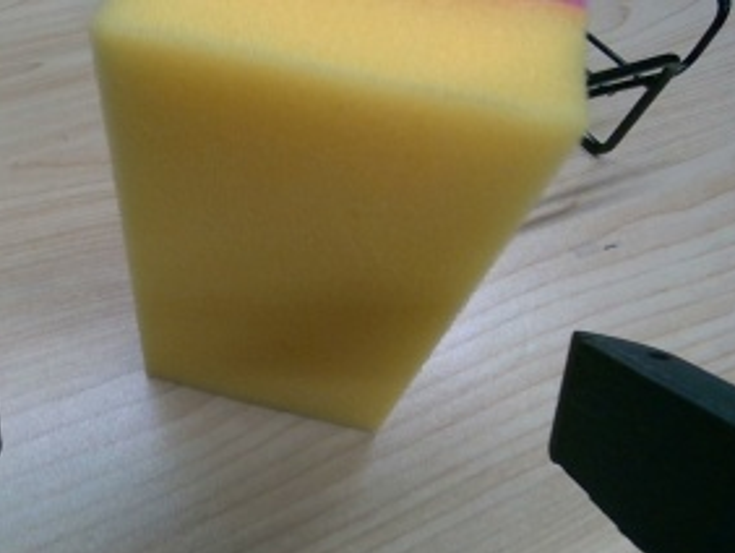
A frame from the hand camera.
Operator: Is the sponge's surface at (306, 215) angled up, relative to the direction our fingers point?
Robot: No
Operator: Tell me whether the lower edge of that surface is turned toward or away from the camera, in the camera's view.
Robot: Away from the camera
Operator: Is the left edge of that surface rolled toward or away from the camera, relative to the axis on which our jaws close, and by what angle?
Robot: Away from the camera by 14 deg
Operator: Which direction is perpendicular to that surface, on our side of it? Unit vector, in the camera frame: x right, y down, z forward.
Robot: x=-0.09, y=0.78, z=-0.62
